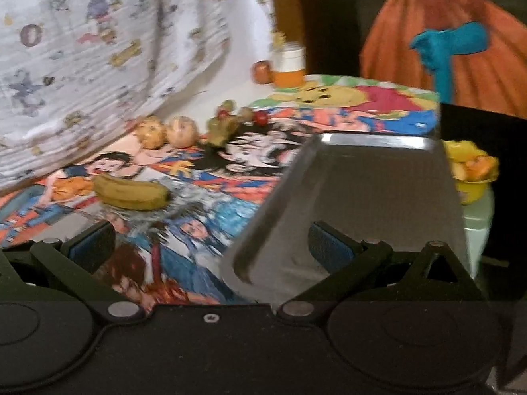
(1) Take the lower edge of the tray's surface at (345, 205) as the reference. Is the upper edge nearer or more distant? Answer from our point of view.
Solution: more distant
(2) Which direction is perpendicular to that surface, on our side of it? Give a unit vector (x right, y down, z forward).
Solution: x=-0.10, y=-0.81, z=-0.58
